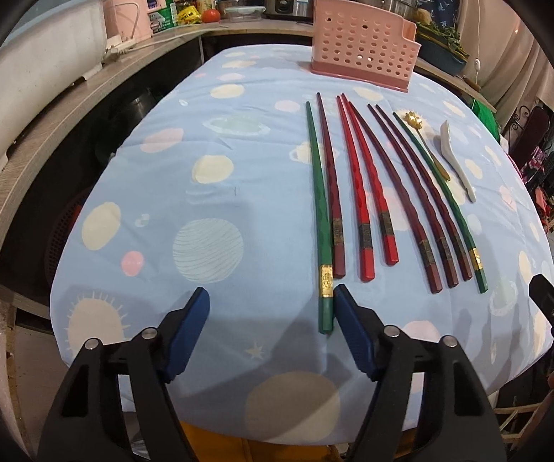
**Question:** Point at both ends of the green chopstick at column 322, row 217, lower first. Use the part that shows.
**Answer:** column 326, row 333 and column 307, row 101

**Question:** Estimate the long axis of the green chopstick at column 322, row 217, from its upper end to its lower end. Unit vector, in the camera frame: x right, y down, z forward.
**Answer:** x=-0.04, y=0.87, z=-0.49

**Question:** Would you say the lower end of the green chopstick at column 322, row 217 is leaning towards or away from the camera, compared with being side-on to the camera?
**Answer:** towards

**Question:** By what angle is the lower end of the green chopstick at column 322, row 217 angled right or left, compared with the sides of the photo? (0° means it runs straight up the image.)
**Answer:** right by 5°

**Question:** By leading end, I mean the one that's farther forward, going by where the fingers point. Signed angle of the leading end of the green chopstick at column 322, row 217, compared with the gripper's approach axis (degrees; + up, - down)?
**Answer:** 45

